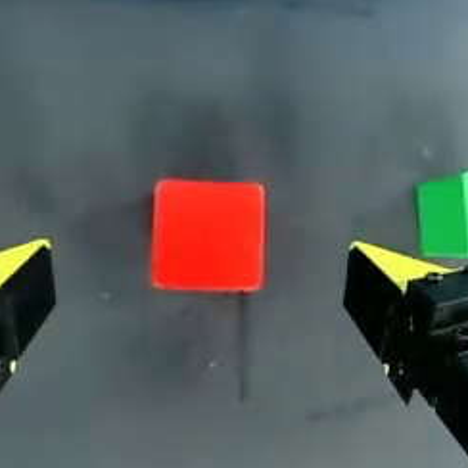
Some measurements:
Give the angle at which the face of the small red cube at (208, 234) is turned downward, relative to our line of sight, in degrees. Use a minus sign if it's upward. 3
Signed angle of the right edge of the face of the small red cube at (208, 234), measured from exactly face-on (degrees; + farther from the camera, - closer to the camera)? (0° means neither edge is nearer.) 4
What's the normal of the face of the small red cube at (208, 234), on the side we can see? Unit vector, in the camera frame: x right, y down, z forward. (0.14, 0.05, -0.99)
